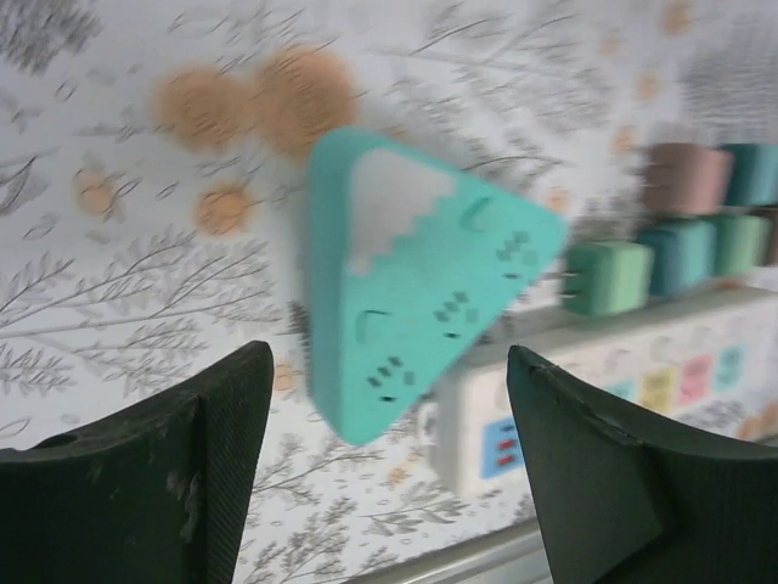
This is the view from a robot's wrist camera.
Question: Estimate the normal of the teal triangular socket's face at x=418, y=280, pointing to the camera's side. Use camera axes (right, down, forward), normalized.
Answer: [0.54, 0.33, -0.78]

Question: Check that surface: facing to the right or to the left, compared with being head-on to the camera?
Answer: right

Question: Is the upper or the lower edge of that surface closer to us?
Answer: upper

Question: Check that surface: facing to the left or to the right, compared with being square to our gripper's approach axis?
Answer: right

